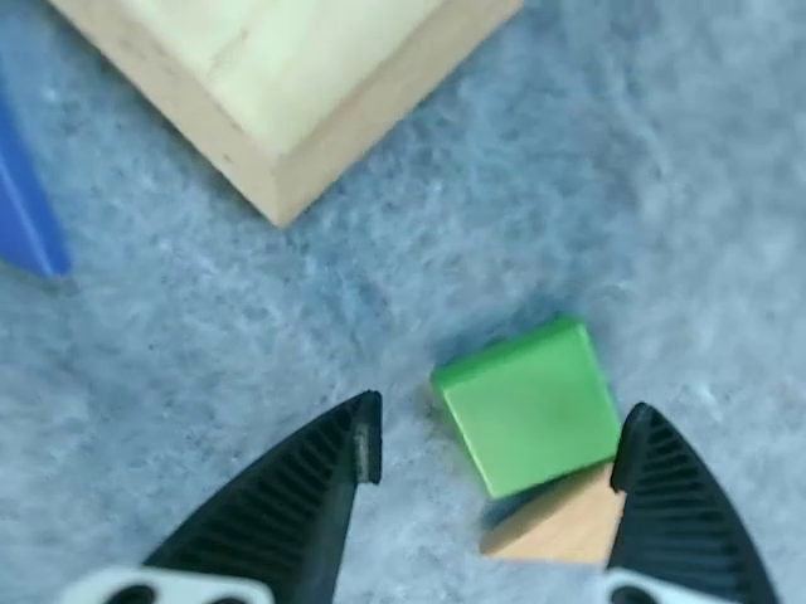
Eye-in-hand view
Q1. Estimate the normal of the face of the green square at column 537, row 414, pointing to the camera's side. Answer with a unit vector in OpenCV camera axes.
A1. [-0.01, 0.31, -0.95]

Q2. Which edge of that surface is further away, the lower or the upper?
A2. lower

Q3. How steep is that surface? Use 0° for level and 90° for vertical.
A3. 2°

